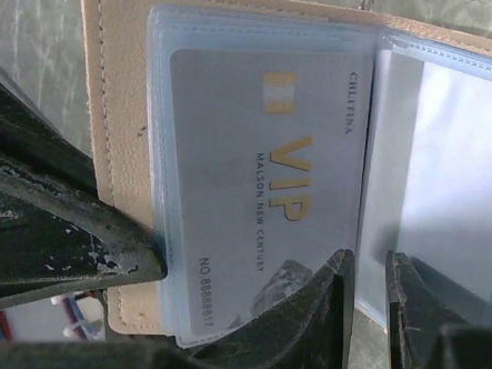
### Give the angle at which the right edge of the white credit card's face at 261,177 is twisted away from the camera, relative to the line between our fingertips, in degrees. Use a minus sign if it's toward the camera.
33

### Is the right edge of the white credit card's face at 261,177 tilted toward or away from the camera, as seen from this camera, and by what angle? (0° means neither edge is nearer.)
21 degrees away.

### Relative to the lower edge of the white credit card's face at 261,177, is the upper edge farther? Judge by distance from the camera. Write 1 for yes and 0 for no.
0

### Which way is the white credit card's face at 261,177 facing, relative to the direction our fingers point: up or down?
Up.

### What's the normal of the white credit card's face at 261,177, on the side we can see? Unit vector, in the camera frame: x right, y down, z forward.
(0.31, 0.40, -0.86)

